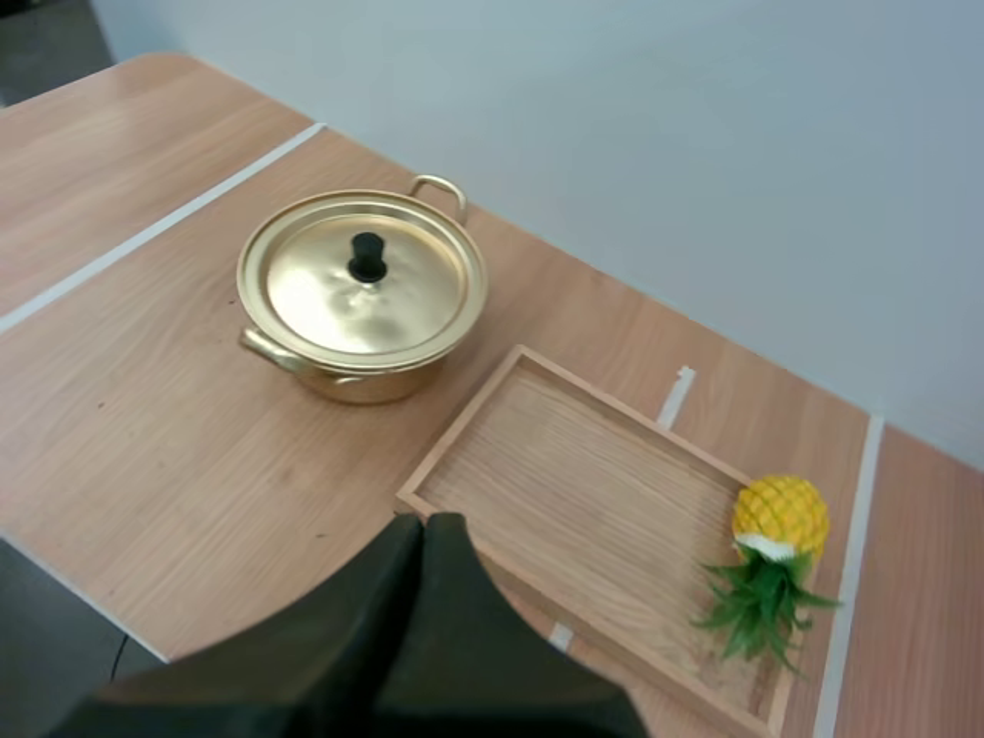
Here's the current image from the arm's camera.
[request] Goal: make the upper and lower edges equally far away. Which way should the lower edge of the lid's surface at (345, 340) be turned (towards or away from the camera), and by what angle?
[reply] Turn it 38° away from the camera.
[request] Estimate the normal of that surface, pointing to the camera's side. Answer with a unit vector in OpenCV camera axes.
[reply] (0.15, -0.58, -0.80)
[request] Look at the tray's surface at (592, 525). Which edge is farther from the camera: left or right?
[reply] The right edge.
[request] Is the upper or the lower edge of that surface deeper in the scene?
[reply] The upper edge.
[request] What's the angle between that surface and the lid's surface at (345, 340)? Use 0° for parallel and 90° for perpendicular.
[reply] 0°.
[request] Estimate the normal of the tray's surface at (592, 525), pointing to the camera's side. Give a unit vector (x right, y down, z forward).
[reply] (0.16, -0.59, -0.79)
